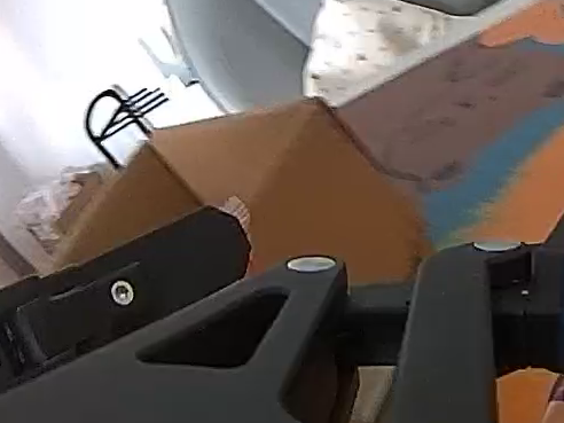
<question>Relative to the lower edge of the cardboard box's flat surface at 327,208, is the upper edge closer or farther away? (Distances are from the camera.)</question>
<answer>farther away</answer>
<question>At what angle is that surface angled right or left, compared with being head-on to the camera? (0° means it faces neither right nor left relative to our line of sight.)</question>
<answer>right by 34°</answer>
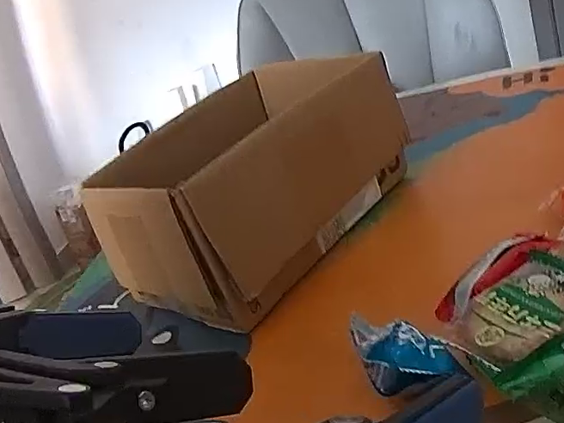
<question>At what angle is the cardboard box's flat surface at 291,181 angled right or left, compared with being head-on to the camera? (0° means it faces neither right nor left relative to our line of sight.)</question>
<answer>right by 38°</answer>
